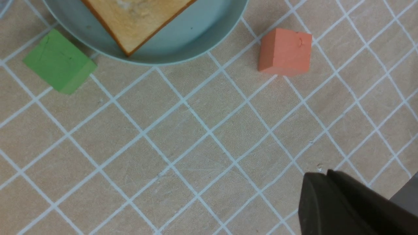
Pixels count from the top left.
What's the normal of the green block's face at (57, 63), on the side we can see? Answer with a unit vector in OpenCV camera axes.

x=0.20, y=0.01, z=-0.98

